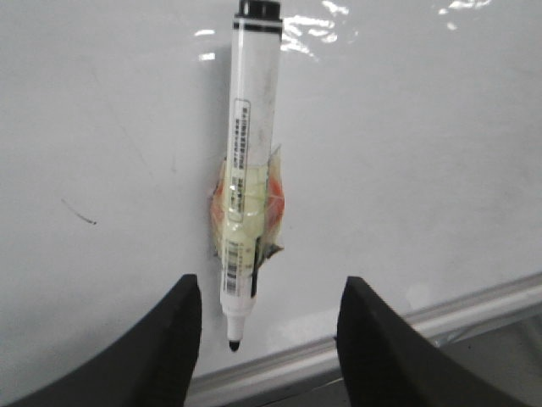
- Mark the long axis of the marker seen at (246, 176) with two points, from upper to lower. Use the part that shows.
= (261, 0) and (231, 350)
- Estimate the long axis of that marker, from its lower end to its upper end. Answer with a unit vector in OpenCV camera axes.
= [0.10, -0.90, -0.43]
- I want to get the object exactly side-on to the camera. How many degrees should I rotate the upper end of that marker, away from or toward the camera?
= Turn it away from the camera by 26°
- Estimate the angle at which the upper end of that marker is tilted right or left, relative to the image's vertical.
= Right by 5°
